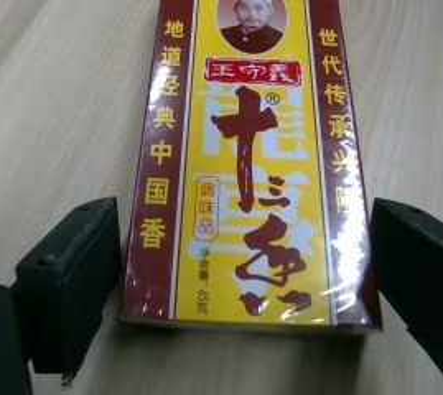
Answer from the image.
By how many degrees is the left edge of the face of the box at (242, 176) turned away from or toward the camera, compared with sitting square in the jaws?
0°.
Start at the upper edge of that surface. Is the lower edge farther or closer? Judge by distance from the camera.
Closer.
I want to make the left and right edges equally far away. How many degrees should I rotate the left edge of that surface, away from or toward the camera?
Turn it away from the camera by 5°.
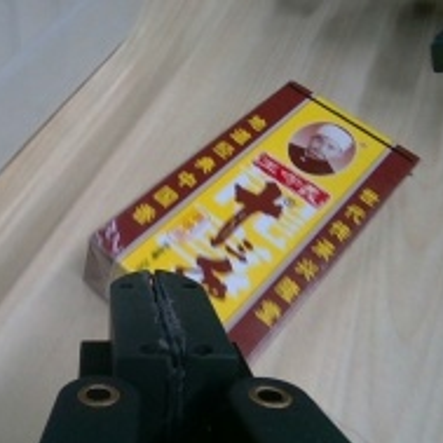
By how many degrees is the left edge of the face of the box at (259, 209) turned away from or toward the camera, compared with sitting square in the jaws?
Toward by 6°.
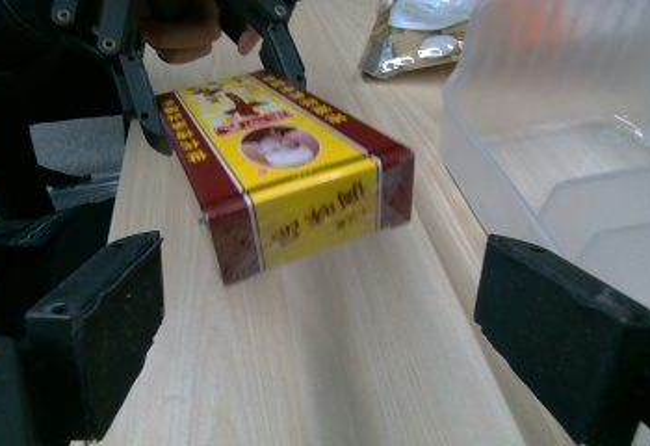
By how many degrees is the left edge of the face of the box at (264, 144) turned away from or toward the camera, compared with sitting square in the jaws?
Away by 6°.
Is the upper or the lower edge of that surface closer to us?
Lower.
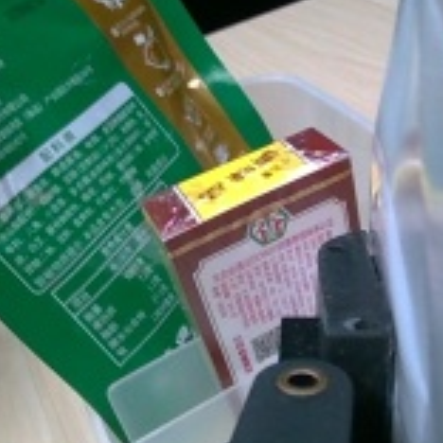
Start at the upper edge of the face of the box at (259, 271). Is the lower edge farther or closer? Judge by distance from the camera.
Farther.
